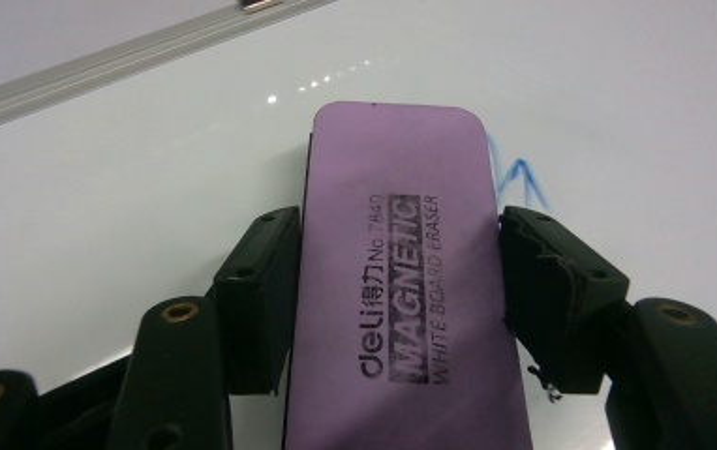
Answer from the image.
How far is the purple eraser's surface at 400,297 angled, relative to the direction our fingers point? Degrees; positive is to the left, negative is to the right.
-4
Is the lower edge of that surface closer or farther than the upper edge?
Closer.
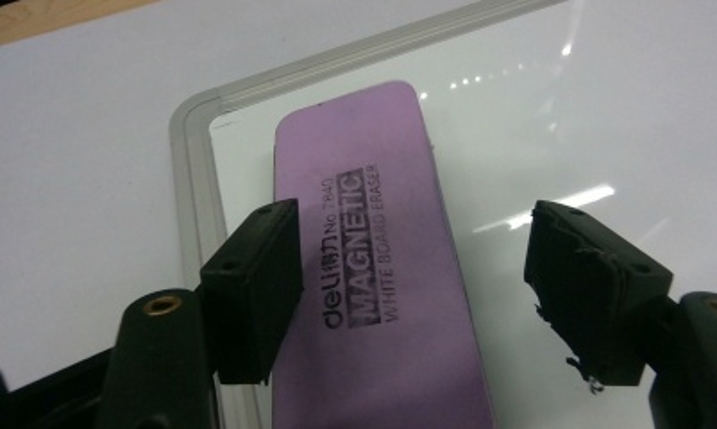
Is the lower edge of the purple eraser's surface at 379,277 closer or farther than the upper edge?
Closer.
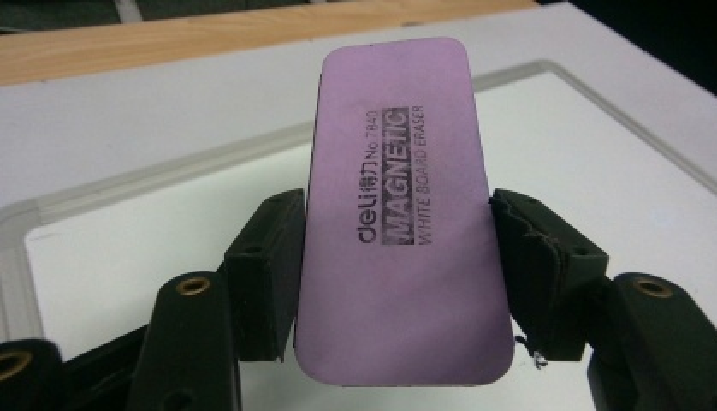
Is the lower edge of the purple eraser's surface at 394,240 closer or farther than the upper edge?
Closer.
